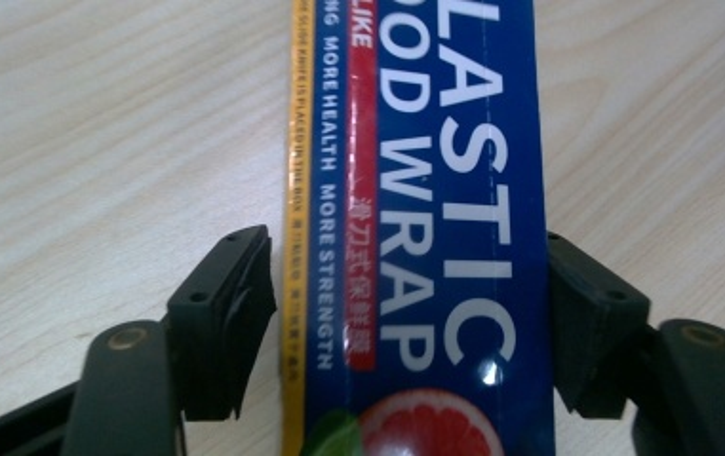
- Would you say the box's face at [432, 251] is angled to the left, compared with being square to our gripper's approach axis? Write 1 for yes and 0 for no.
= 0
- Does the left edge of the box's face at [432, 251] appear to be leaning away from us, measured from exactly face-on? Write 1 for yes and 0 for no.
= 0
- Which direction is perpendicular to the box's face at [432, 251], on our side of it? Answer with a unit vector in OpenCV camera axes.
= (0.16, -0.18, -0.97)
